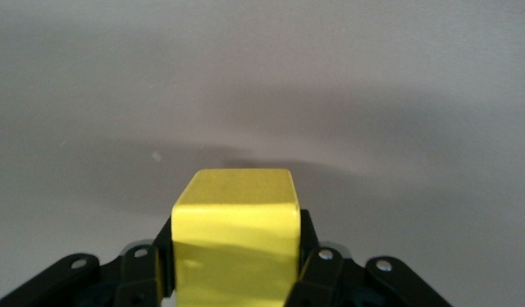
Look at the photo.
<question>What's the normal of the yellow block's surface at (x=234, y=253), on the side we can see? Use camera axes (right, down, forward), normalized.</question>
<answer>[0.04, 0.23, -0.97]</answer>
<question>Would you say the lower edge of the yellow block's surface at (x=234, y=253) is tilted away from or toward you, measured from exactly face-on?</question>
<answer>Away</answer>
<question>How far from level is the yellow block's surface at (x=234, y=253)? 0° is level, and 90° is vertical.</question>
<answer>10°</answer>
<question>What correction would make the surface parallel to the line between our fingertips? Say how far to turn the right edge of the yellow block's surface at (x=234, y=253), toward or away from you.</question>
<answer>Turn it 2° toward me</answer>
